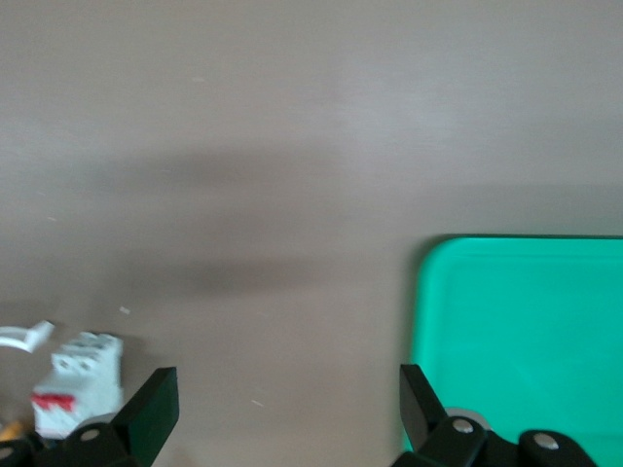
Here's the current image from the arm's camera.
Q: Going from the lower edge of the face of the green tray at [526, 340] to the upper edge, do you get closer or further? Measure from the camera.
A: Closer
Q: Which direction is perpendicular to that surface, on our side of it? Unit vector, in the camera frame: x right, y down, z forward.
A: (0.00, 0.23, -0.97)
